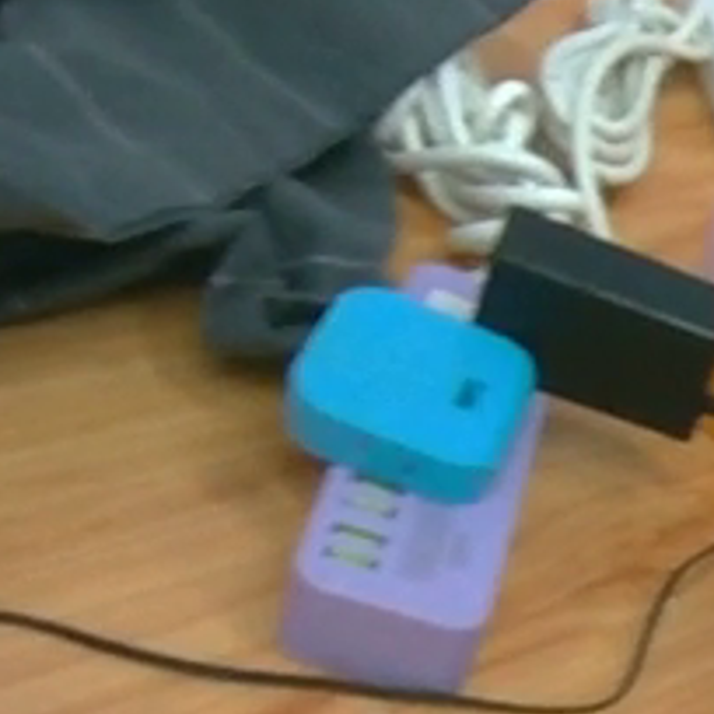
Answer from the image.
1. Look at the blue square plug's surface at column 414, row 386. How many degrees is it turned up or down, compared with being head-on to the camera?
Up by 48°.
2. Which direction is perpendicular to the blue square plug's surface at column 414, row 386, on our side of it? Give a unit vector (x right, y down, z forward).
[0.24, -0.73, -0.64]
